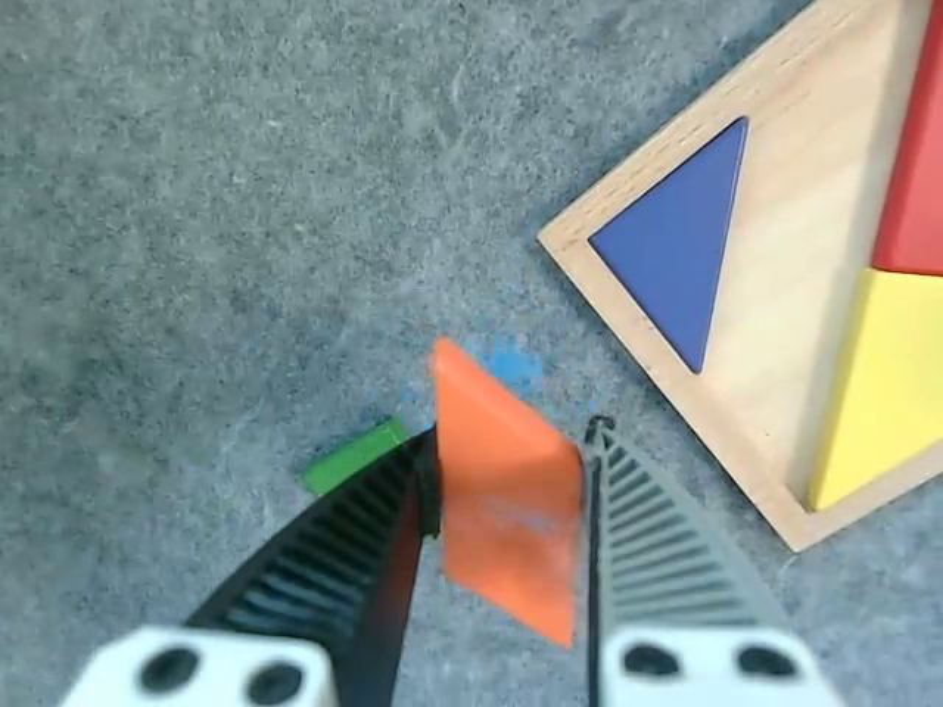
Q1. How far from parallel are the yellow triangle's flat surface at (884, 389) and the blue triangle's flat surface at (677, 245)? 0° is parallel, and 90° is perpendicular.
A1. 2 deg

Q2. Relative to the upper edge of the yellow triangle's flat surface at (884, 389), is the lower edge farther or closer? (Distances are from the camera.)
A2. farther

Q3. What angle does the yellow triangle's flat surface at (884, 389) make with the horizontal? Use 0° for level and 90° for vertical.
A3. 1 deg

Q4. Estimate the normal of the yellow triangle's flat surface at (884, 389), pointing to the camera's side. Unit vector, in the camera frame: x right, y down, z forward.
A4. x=-0.15, y=0.26, z=-0.95

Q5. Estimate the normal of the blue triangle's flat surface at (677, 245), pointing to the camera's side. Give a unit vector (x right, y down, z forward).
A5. x=-0.17, y=0.26, z=-0.95

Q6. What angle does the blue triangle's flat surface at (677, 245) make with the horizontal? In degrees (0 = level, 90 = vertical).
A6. 1 deg

